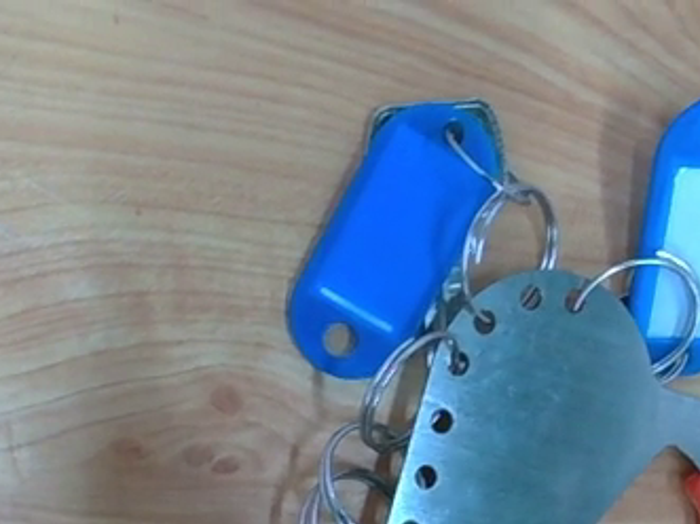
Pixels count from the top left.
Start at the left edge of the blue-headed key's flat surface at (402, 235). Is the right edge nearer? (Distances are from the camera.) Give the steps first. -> Normal (right, down, forward): [0.23, -0.07, -0.97]
Result: No
